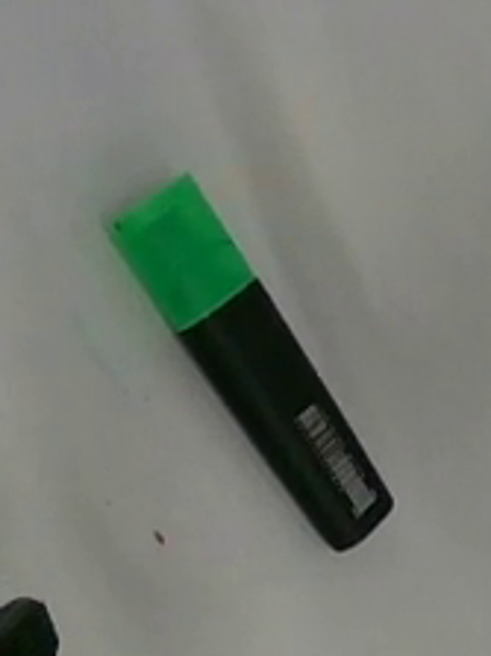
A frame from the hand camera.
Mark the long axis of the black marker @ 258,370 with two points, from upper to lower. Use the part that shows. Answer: 145,198 and 366,536
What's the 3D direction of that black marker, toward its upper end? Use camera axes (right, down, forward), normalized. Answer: x=-0.54, y=-0.83, z=-0.11
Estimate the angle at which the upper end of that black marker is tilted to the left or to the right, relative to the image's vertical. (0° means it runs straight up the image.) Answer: to the left by 33°
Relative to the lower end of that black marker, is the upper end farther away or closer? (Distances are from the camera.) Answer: closer
